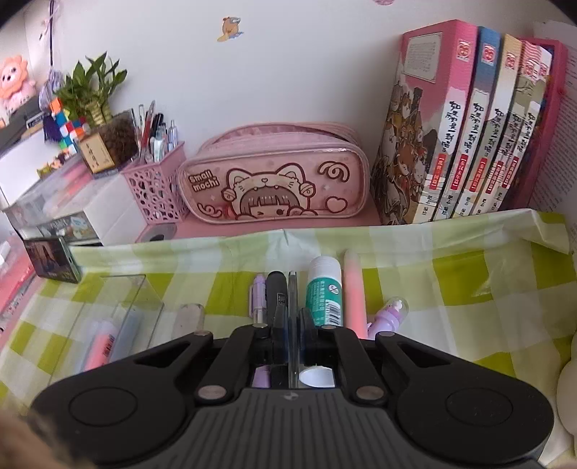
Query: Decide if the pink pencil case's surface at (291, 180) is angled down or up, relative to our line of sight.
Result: Down.
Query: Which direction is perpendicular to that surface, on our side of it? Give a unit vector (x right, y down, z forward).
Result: (-0.03, 0.60, -0.80)
